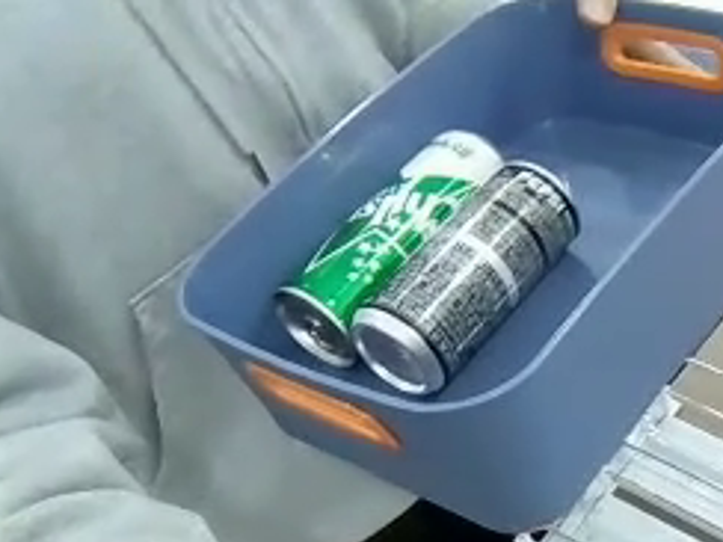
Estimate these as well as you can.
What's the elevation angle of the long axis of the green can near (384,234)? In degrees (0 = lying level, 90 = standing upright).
1 deg.
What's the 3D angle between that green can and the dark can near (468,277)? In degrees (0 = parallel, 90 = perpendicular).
4 deg.
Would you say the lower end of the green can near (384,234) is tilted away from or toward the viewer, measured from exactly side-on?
Toward.
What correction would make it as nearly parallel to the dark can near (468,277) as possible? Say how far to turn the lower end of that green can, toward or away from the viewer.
Turn it 4 deg toward the viewer.
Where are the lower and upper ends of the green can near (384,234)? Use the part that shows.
(288,335) and (483,137)
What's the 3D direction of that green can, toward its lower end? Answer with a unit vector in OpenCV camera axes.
x=-0.64, y=0.69, z=-0.35
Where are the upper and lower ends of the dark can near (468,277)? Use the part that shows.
(558,180) and (381,377)
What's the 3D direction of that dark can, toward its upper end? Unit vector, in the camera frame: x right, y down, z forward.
x=0.61, y=-0.68, z=0.41
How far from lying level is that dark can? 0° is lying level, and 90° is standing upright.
0 deg.
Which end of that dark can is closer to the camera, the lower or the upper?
Lower.
